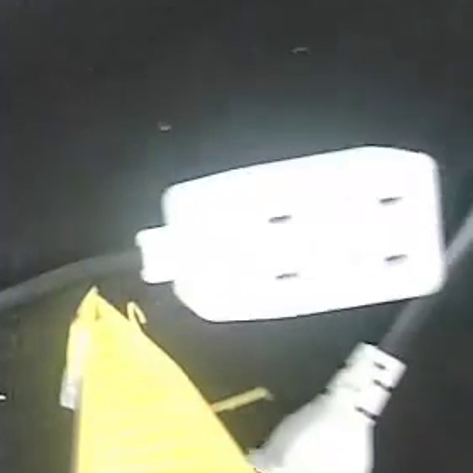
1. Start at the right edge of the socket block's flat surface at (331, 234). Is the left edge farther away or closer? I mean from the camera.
Closer
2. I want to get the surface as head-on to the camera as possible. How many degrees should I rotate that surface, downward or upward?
Turn it 10 degrees up
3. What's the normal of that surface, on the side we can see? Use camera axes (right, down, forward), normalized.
[0.16, 0.17, -0.97]
